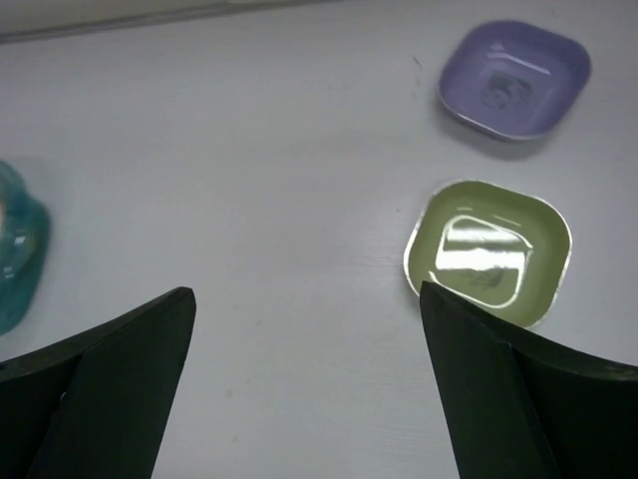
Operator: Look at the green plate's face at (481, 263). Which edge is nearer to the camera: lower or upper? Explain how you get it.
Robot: Normal (right, down, forward): x=-0.20, y=-0.30, z=-0.93
Result: Lower.
